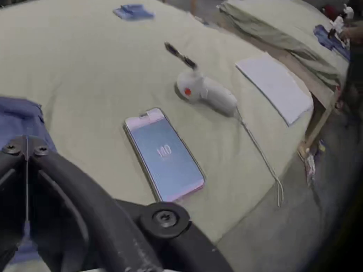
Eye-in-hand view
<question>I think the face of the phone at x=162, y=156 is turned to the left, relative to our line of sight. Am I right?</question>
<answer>no</answer>
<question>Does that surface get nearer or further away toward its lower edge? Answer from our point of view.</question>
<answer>nearer</answer>
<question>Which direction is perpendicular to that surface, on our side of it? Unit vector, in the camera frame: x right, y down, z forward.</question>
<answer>(0.29, -0.59, -0.75)</answer>
